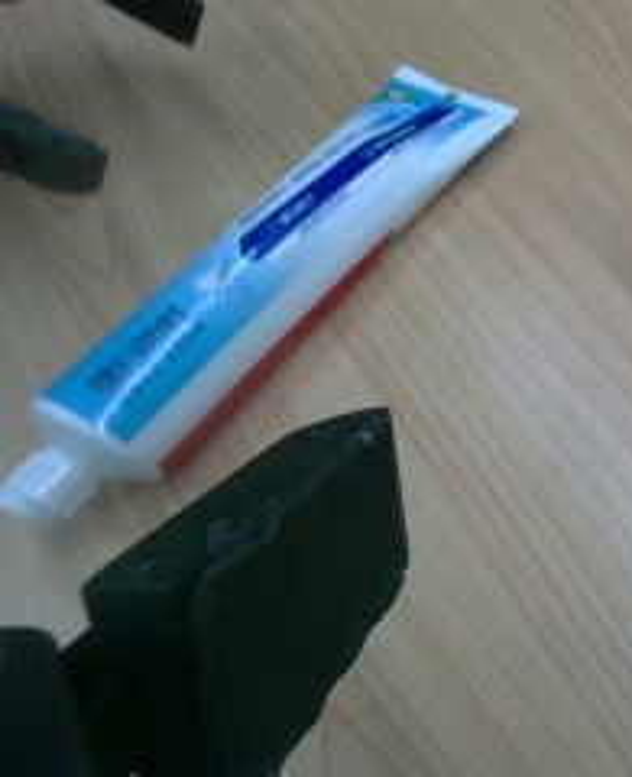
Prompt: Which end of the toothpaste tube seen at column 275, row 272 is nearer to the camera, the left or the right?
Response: Left

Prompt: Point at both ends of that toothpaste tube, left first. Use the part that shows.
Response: column 19, row 516 and column 484, row 73

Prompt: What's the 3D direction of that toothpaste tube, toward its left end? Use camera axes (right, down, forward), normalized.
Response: x=-0.59, y=0.75, z=-0.29

